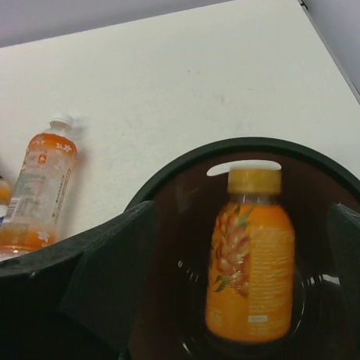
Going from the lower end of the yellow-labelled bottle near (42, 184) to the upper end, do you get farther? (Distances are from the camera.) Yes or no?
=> Yes
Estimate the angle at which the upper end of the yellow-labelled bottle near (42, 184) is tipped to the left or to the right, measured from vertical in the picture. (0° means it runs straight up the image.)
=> To the right by 14°
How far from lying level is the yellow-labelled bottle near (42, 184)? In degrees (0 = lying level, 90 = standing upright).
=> 2°
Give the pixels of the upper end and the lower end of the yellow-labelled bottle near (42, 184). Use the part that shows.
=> (60, 113) and (22, 259)
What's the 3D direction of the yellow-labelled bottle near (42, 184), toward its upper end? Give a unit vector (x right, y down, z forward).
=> [0.04, -0.91, 0.42]
